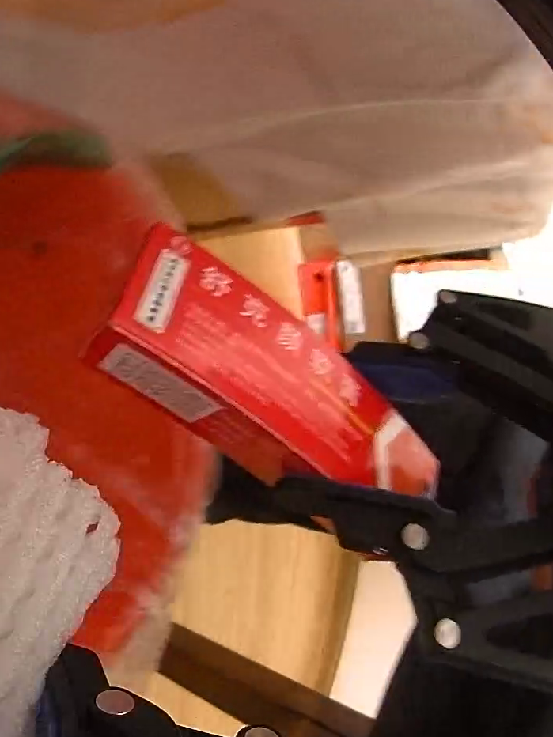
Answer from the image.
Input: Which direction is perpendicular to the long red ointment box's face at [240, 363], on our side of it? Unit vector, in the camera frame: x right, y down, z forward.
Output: (0.63, -0.26, -0.73)
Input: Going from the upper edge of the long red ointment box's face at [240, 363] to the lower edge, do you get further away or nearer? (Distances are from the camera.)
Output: nearer
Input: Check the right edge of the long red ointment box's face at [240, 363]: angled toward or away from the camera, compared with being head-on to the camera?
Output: away
